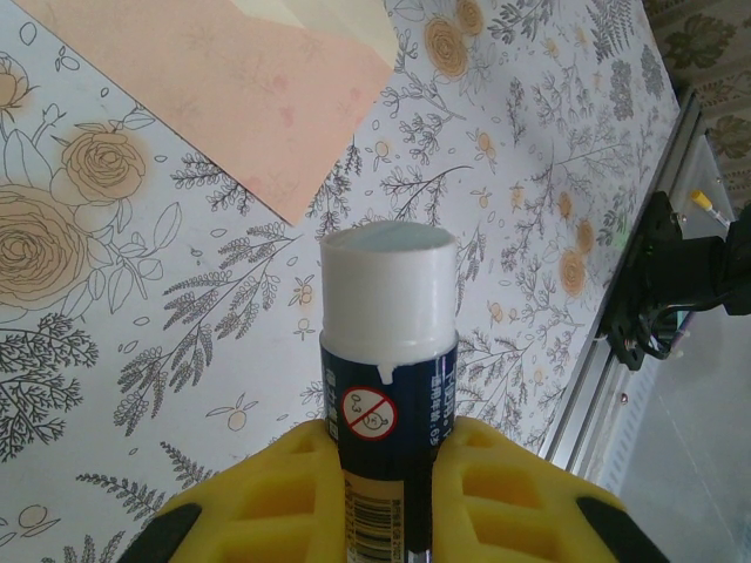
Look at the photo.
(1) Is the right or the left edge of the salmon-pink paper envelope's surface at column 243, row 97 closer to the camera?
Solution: left
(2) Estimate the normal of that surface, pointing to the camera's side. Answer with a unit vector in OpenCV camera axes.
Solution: [0.61, -0.05, -0.79]
